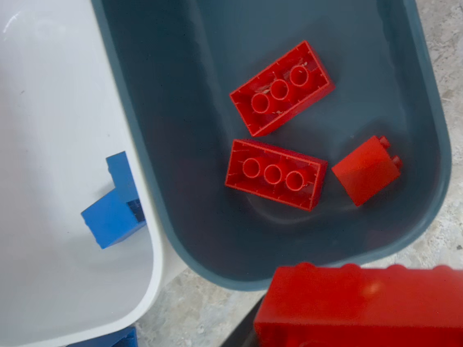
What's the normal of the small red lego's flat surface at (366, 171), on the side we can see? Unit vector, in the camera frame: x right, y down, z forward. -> x=-0.52, y=0.15, z=-0.84
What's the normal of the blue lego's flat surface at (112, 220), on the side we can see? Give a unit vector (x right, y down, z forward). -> x=-0.52, y=0.16, z=-0.84
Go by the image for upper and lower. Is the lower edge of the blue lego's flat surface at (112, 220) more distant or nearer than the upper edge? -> More distant.
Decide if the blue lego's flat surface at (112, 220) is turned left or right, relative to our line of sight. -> Left.
